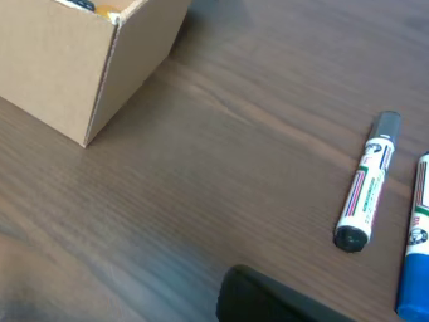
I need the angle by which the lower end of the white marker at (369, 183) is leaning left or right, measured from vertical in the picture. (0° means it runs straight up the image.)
Left by 18°

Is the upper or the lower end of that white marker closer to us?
Lower

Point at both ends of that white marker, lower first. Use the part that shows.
(346, 251) and (392, 111)

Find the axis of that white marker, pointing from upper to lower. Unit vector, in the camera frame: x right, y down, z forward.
x=-0.37, y=0.59, z=-0.72

